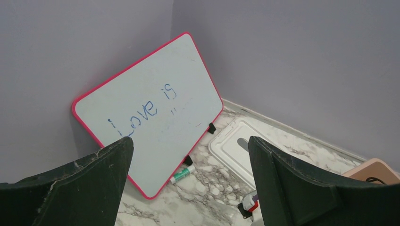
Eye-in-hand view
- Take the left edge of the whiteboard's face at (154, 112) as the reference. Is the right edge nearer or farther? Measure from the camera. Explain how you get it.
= Normal (right, down, forward): (0.74, -0.04, -0.67)
Result: Farther.
